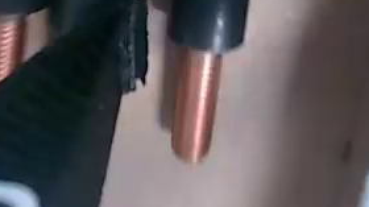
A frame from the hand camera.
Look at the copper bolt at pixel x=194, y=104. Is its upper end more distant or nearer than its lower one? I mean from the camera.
nearer
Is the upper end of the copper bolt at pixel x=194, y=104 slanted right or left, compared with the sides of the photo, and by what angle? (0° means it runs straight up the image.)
8 degrees right
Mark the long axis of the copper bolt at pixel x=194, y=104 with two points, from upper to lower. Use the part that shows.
x=202, y=50 and x=186, y=162
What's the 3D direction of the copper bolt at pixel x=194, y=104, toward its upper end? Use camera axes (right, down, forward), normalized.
x=0.12, y=-0.83, z=-0.55
